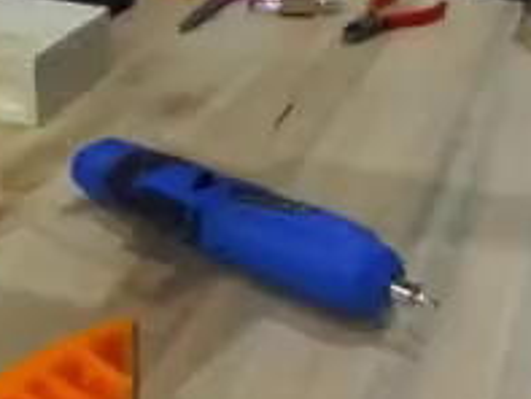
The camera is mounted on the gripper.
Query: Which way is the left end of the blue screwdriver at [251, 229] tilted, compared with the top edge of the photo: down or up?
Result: Up.
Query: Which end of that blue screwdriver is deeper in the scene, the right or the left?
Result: The left end.
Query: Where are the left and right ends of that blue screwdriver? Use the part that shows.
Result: [75, 153] and [433, 308]
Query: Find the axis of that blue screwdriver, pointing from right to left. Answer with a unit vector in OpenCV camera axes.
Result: x=-0.79, y=-0.33, z=0.51
